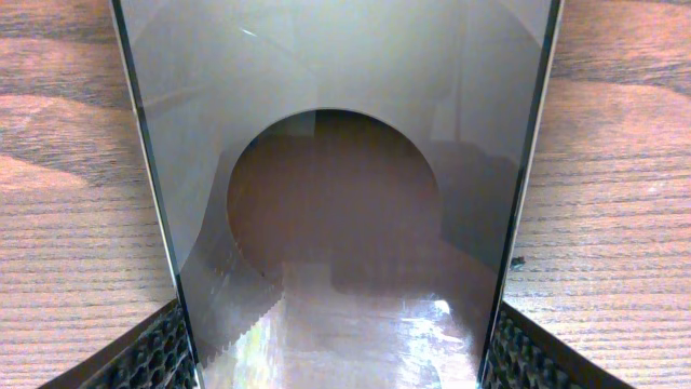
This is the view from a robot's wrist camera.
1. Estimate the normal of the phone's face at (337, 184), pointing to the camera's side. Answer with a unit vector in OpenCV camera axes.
x=-0.02, y=0.37, z=-0.93
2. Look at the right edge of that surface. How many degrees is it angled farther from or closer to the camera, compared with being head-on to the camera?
closer to the camera by 3°
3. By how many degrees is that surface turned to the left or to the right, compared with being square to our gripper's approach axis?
to the left by 1°
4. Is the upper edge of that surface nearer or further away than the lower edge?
nearer
